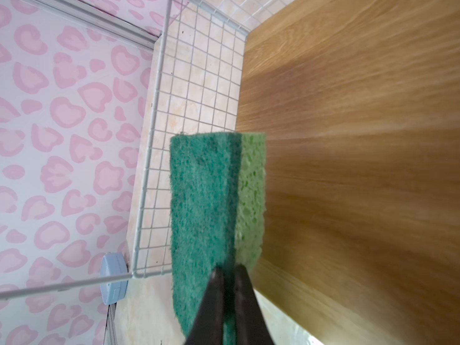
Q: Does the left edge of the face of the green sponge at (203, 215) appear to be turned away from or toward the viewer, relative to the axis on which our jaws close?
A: Away from the viewer
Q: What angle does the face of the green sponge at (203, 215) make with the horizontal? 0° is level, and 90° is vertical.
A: 9 degrees
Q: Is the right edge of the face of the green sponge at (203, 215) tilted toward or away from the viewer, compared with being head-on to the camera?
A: Toward the viewer
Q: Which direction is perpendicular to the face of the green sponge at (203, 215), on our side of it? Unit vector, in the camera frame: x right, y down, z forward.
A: x=-0.80, y=0.07, z=-0.59
